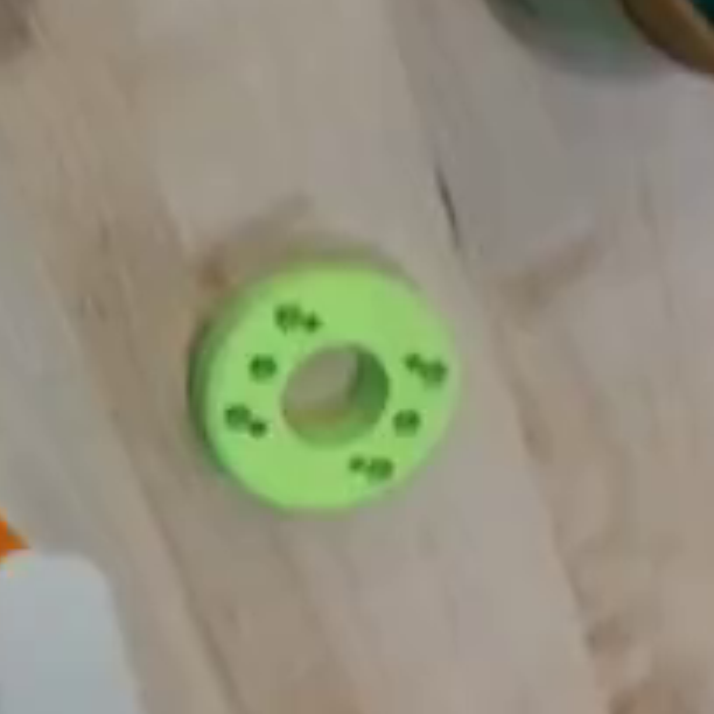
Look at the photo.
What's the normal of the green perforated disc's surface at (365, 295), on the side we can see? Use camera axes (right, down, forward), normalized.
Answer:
(0.46, 0.27, -0.85)
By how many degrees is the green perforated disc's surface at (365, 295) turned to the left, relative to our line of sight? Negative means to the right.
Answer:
-29
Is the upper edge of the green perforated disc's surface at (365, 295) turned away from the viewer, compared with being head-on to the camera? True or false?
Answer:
false
